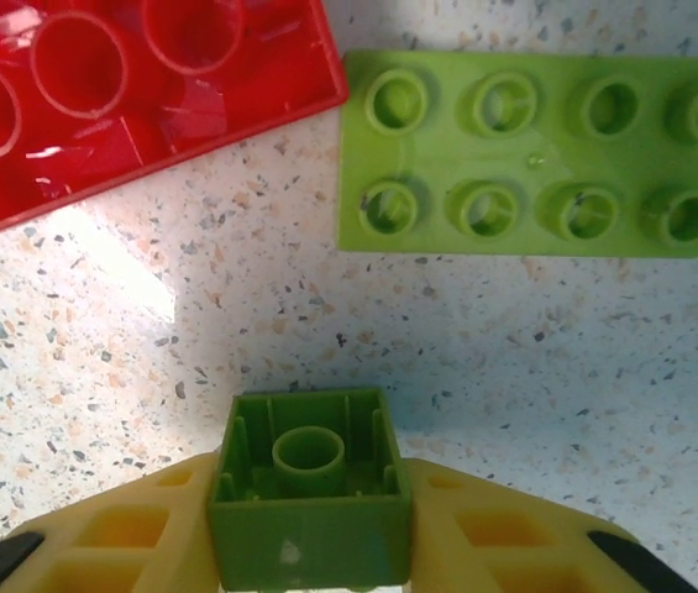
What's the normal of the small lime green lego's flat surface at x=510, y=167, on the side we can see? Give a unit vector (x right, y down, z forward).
x=0.09, y=0.31, z=-0.95
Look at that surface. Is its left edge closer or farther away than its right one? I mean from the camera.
closer
